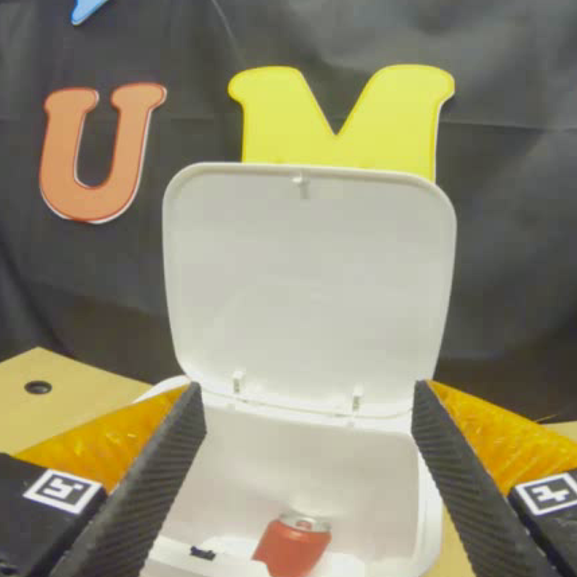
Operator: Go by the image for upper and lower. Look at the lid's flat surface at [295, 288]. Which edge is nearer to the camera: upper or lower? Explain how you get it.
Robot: Normal (right, down, forward): x=-0.25, y=0.36, z=-0.90
Result: the upper edge
